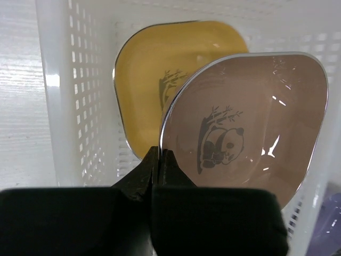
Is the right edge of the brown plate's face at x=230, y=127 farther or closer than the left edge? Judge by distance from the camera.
Farther

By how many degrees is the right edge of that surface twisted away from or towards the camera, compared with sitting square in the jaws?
16 deg away from the camera

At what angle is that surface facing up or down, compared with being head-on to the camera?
20 deg down

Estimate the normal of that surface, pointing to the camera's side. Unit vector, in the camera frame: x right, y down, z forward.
[0.26, 0.30, -0.92]

